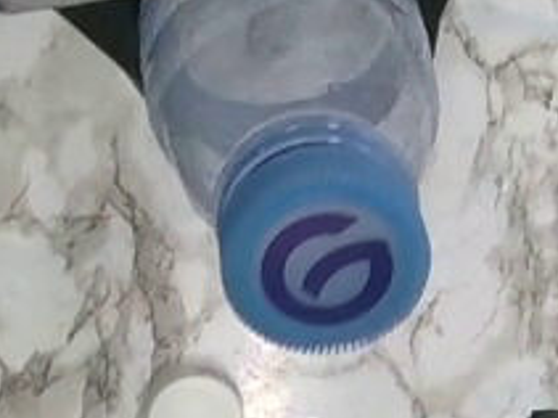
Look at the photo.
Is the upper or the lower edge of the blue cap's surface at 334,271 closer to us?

The upper edge.

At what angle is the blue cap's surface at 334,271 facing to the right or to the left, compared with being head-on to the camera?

To the right by 8 deg.

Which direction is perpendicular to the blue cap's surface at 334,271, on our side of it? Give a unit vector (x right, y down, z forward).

x=0.07, y=0.47, z=-0.88

